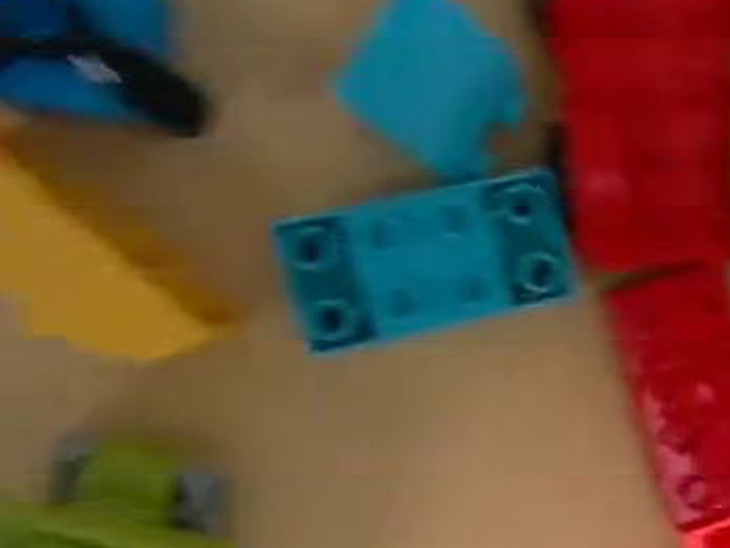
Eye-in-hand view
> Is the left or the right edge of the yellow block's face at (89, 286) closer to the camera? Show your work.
Normal (right, down, forward): [-0.11, 0.02, -0.99]
Result: The right edge
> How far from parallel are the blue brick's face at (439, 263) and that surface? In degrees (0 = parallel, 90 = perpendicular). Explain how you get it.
Normal (right, down, forward): [-0.10, 0.02, -1.00]
Other normal: [-0.11, 0.02, -0.99]
Result: 1 deg
